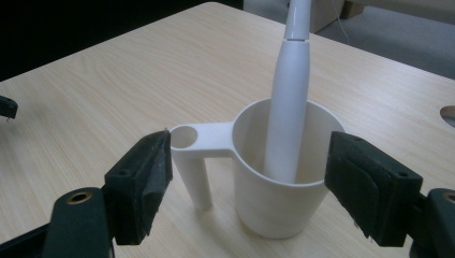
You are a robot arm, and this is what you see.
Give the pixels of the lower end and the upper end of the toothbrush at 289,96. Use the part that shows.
276,181 and 302,0
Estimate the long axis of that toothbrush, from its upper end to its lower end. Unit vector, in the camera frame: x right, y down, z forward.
[-0.06, 0.95, 0.32]
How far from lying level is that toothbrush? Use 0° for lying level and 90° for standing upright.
61°
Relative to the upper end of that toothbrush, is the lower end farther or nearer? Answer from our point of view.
farther
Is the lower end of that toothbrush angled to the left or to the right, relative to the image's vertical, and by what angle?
8° left
